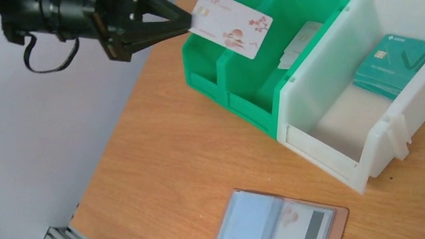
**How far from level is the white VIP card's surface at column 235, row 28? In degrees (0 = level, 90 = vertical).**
44°

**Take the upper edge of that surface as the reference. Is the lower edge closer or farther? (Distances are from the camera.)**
closer

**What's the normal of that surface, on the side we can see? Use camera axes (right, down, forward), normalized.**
x=0.04, y=-0.28, z=-0.96

